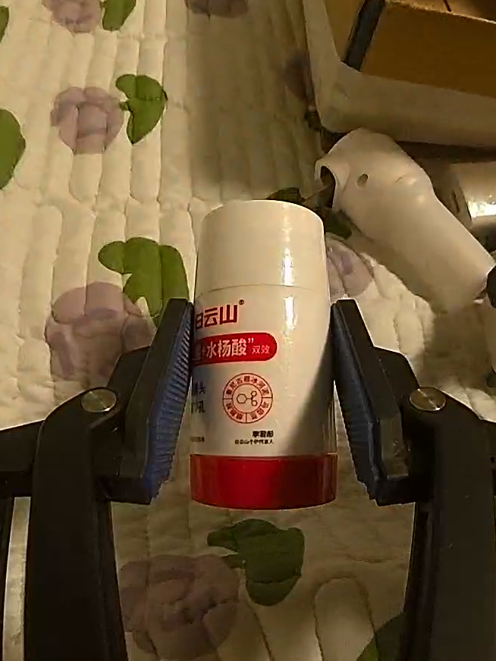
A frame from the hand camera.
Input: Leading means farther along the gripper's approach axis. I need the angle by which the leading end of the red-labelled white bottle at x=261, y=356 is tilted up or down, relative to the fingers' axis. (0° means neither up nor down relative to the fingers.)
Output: 49 degrees up
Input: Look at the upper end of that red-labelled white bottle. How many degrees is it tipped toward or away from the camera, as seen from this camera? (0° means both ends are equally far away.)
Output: 6 degrees away
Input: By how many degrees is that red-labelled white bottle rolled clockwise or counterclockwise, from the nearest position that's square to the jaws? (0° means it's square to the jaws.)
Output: 3 degrees counterclockwise
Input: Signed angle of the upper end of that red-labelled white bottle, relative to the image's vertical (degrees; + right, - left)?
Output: -2
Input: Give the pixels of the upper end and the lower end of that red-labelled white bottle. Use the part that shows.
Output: x=255, y=200 and x=267, y=509
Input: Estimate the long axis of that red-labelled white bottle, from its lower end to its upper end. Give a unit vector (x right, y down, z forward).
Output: (-0.03, -0.99, 0.15)
